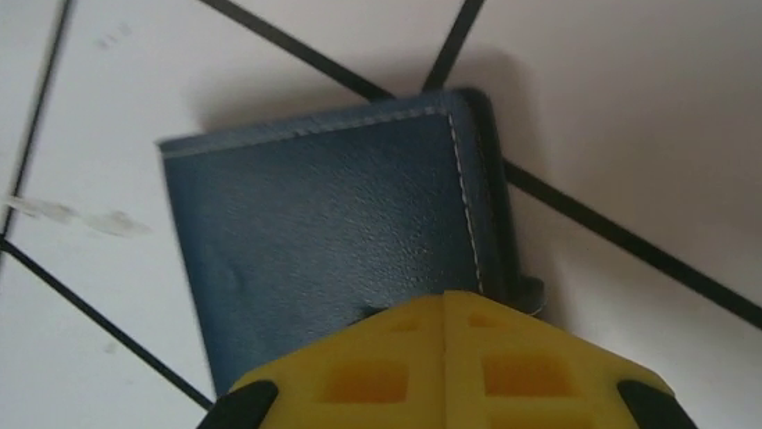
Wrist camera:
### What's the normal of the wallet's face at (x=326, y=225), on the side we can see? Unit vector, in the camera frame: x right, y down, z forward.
x=-0.38, y=0.28, z=-0.88

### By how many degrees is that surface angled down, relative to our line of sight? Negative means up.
19

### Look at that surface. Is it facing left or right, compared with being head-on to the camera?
Left.

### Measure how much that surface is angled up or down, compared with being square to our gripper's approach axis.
Up by 19 degrees.

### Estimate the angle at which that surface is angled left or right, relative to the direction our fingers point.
Left by 17 degrees.

